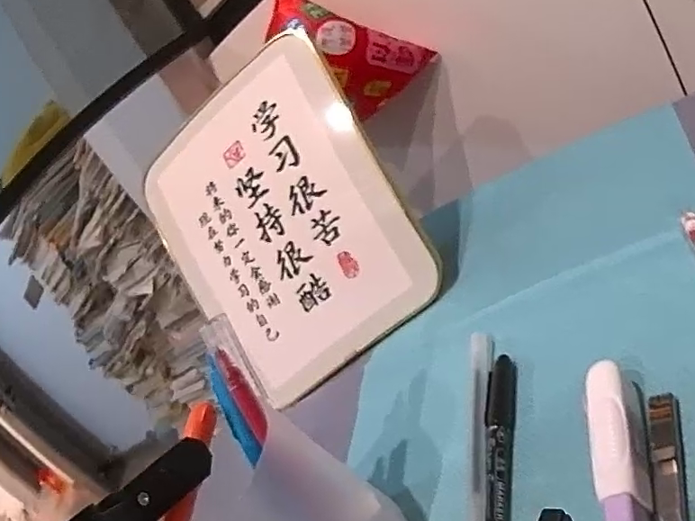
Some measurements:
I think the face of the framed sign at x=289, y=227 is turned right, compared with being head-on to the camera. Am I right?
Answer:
No
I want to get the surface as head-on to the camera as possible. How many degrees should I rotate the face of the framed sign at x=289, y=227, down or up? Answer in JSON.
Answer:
{"turn": "up", "degrees": 5}
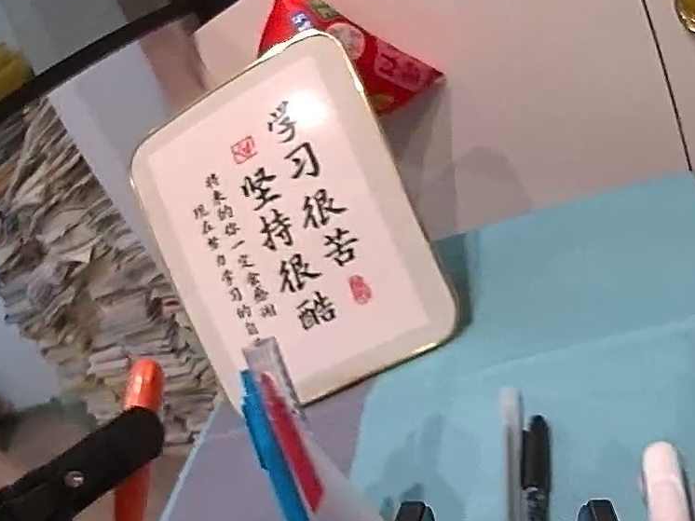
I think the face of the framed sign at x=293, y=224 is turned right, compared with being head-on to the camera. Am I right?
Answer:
No
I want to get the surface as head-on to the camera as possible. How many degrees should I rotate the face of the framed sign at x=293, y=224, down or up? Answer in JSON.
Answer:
{"turn": "up", "degrees": 1}
